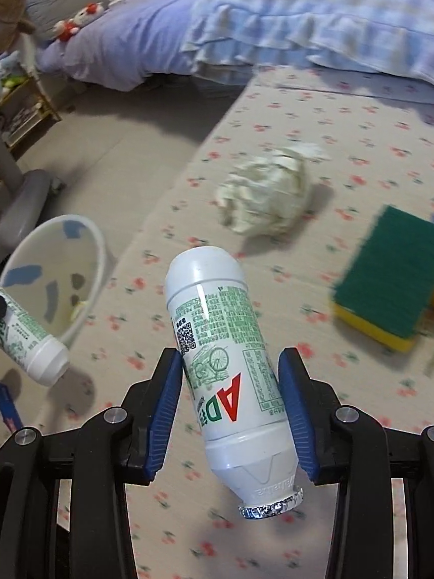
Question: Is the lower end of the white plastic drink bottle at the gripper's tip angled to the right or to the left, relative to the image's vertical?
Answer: Right

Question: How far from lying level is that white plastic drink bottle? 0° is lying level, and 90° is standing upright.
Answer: 4 degrees

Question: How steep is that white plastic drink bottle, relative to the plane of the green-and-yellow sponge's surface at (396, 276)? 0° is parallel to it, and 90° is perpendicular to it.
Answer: 8 degrees

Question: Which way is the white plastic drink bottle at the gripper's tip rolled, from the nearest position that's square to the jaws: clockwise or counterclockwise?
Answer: CCW

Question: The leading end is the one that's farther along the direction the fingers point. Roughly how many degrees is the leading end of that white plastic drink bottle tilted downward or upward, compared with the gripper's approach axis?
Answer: Up by 48 degrees

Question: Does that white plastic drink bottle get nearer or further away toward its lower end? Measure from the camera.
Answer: Nearer

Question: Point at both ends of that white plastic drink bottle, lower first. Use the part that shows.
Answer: (277, 514) and (192, 248)

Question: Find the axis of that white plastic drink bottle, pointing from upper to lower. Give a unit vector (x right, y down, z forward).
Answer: x=0.27, y=0.86, z=-0.42

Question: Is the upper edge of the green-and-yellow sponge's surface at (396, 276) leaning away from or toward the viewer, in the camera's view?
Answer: Away

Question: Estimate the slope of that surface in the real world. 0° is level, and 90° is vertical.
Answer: 6 degrees

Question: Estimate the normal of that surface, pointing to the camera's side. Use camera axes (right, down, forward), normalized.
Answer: x=-0.39, y=-0.44, z=-0.81

